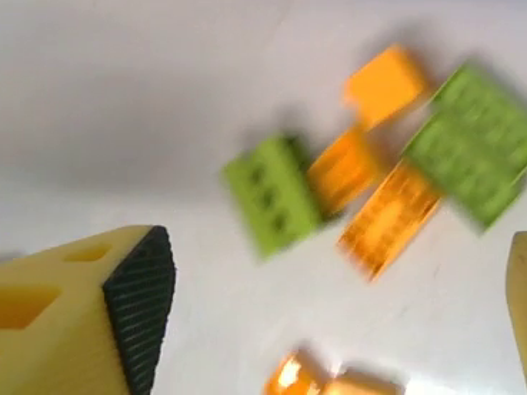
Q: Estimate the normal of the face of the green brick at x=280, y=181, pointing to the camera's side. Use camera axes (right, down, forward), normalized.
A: [-0.56, 0.10, -0.82]
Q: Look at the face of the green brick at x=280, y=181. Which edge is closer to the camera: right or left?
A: Right.
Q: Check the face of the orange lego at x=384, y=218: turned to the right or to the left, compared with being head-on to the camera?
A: Left.
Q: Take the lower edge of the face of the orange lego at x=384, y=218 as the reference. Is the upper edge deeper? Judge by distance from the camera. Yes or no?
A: No.
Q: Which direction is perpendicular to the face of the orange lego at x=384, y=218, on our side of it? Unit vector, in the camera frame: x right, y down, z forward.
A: [-0.52, 0.14, -0.84]
